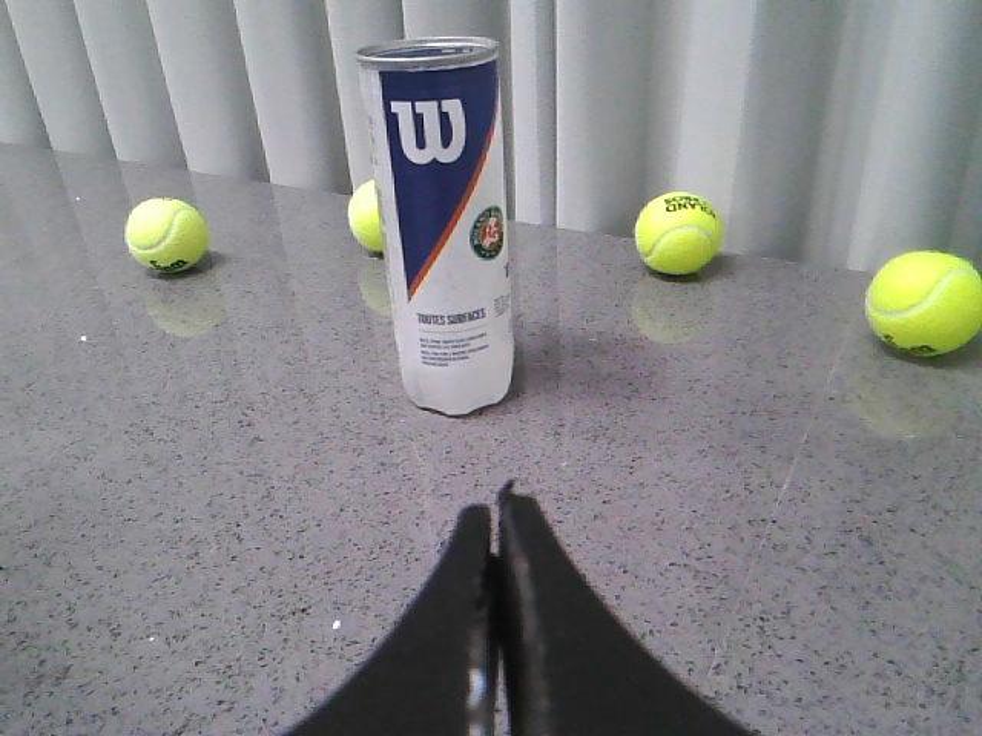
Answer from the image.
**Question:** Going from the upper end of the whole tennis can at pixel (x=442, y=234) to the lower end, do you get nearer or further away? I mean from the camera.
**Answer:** further away

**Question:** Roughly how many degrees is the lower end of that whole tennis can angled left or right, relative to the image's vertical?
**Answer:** 6° right

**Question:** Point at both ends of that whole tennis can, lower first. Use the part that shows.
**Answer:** (x=462, y=414) and (x=421, y=38)

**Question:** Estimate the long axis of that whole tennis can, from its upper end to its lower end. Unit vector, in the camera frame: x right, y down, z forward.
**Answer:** [0.07, 0.83, 0.55]

